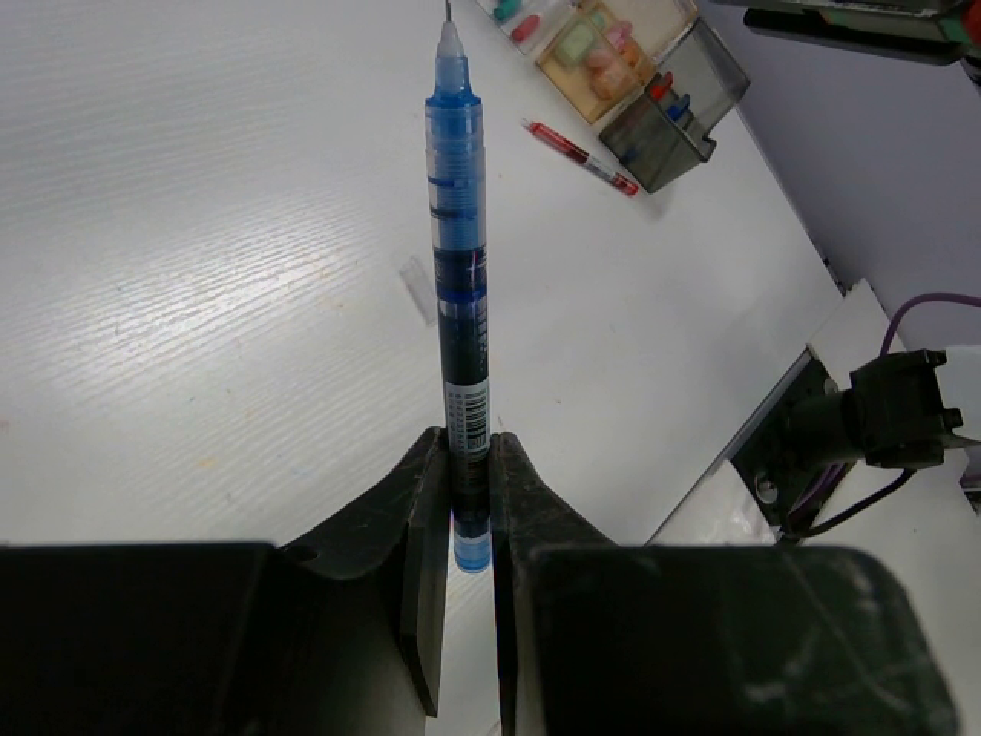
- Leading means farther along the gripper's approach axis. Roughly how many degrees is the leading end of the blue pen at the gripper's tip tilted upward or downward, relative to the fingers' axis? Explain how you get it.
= Ends: upper (447, 2); lower (473, 572)
Axis, lower to upper (right, down, forward): [-0.02, -0.88, -0.48]
Fingers: [0.00, -0.77, 0.64]
Result: upward by 68 degrees
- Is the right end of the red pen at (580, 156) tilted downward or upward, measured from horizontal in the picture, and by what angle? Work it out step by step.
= Ends: right (636, 192); left (523, 119)
Result: downward by 33 degrees
